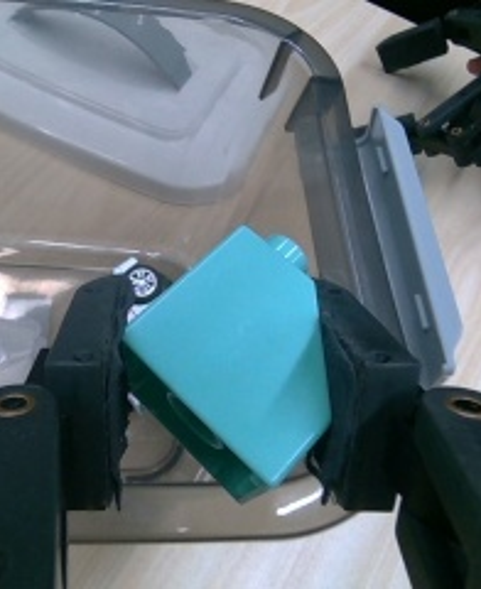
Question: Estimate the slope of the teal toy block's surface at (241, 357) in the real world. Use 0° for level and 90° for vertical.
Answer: 3°.

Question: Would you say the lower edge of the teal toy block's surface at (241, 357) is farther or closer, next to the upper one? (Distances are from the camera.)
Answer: Closer.

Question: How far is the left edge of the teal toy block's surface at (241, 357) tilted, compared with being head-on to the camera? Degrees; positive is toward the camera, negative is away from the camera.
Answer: 12

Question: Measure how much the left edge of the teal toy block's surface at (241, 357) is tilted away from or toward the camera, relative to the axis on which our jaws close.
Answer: Toward by 3°.

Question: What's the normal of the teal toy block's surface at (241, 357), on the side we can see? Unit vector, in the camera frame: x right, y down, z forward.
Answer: (0.18, -0.48, -0.86)

